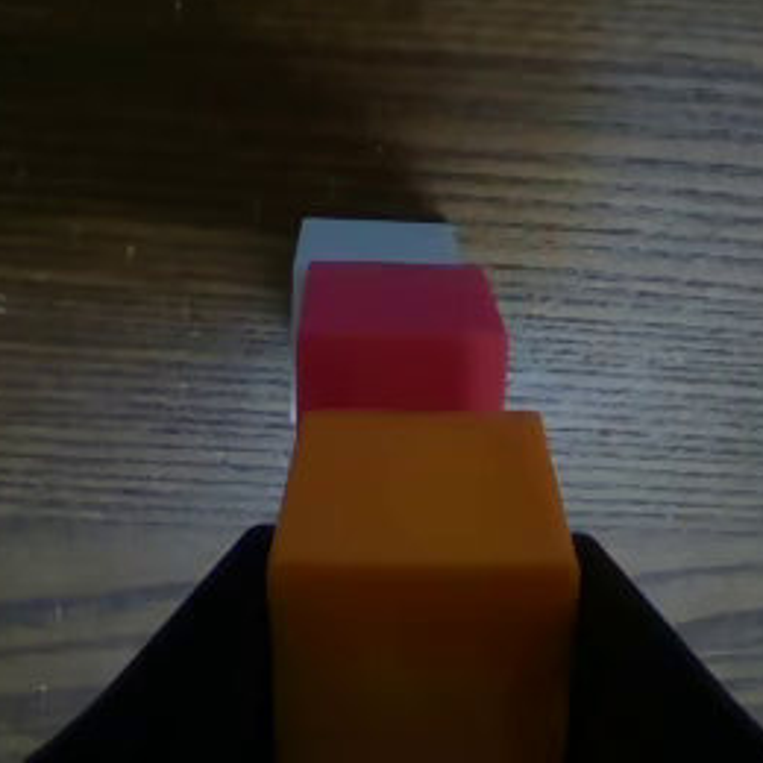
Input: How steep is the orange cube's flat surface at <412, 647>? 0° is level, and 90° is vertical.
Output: 4 degrees
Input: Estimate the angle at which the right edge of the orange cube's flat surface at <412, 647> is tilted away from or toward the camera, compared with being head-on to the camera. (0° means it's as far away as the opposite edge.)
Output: 6 degrees away from the camera
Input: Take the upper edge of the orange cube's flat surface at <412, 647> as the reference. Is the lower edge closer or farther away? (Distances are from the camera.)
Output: farther away
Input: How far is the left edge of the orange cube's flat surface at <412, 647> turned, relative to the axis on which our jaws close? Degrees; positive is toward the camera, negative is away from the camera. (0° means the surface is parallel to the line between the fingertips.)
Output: 8
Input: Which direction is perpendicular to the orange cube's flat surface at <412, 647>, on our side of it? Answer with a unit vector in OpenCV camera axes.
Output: (0.05, 0.35, -0.94)
